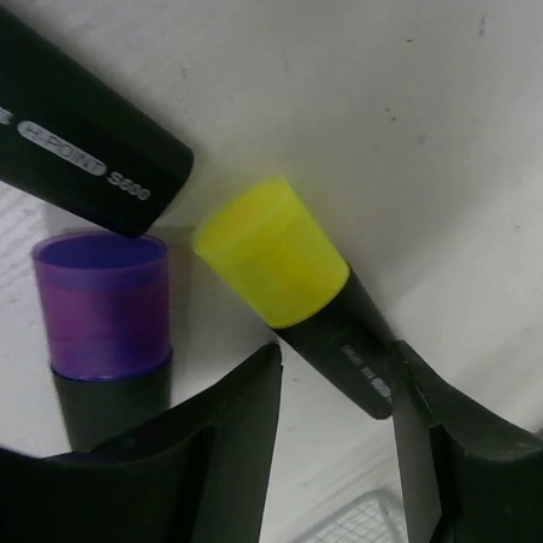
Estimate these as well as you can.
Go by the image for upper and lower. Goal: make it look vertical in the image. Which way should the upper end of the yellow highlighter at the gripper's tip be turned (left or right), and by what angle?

Turn it 39° right.

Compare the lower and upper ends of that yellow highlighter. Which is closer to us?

Upper.

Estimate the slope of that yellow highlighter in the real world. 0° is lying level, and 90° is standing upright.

2°.

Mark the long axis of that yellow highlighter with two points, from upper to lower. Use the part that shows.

(230, 200) and (398, 407)

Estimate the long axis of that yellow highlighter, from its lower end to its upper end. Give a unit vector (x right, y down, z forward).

[-0.53, -0.63, -0.57]

